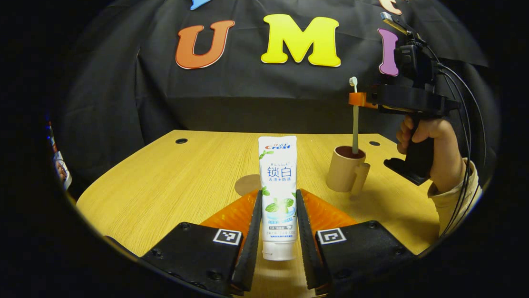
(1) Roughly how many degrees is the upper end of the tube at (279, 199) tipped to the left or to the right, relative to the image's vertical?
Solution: 0 degrees
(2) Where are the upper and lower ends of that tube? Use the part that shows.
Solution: (279, 136) and (279, 260)
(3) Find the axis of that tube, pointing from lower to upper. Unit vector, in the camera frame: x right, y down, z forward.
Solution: [0.03, -0.97, 0.22]
